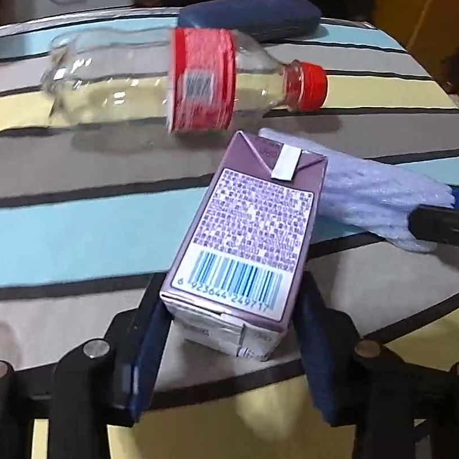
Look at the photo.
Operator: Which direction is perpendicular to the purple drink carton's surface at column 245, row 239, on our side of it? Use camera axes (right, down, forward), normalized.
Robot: [0.10, -0.51, -0.86]
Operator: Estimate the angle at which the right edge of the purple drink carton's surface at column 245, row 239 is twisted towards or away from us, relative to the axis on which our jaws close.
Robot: Away by 5 degrees
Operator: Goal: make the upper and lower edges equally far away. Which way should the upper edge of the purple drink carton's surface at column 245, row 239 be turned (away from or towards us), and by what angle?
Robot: Turn it towards us by 29 degrees
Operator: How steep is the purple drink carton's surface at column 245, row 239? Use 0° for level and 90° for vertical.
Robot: 3 degrees
